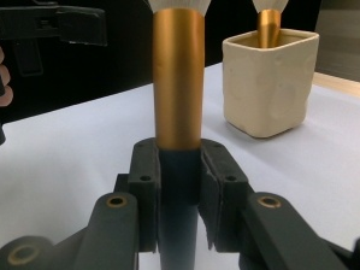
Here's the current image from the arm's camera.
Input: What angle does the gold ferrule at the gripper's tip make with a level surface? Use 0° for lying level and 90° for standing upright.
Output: 71°
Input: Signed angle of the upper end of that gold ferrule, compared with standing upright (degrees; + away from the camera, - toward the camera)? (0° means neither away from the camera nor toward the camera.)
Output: 17
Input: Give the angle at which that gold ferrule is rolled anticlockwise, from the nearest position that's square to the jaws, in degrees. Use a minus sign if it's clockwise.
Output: 2
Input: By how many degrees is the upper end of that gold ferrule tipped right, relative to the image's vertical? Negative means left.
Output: 0
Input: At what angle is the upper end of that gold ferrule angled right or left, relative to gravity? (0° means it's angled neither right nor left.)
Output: Right by 7°
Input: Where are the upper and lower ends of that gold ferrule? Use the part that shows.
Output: (x=179, y=9) and (x=178, y=150)
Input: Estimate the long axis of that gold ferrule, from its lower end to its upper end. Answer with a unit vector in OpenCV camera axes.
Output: x=0.00, y=-0.97, z=-0.23
